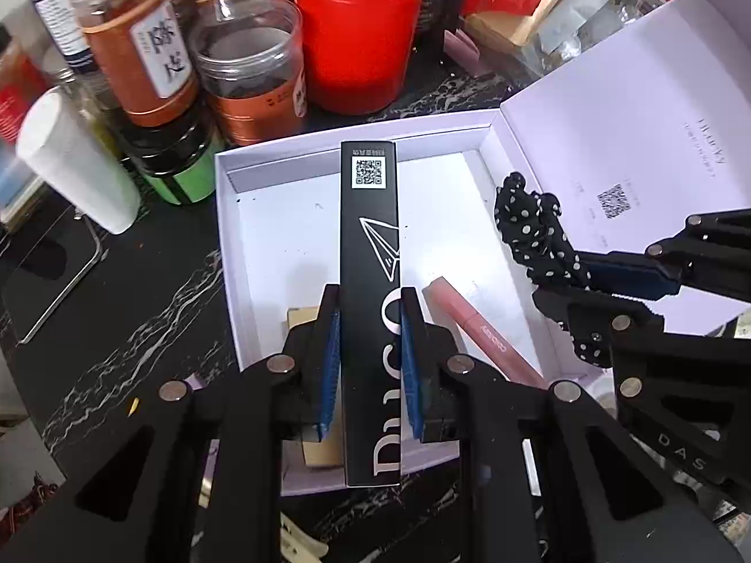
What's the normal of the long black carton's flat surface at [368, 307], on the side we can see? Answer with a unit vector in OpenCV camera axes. (0.07, 0.00, -1.00)
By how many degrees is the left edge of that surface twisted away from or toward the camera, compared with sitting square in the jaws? 2 degrees toward
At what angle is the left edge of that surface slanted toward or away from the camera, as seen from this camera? 3 degrees toward
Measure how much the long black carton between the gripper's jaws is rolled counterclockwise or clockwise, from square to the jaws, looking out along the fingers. 1 degree counterclockwise
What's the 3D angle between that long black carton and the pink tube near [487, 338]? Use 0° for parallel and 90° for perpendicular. 49 degrees
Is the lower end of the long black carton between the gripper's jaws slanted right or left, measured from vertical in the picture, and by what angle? 1 degree right
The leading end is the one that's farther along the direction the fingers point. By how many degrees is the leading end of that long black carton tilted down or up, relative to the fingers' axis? 62 degrees up
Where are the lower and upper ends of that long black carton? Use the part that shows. [373, 487] and [368, 140]
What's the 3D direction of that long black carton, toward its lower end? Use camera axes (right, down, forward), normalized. (0.02, 1.00, 0.01)
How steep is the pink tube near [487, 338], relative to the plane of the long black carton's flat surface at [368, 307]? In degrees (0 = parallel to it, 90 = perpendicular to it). 34 degrees
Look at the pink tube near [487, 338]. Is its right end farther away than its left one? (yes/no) no
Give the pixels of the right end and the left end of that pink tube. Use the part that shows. [542, 392] and [431, 282]
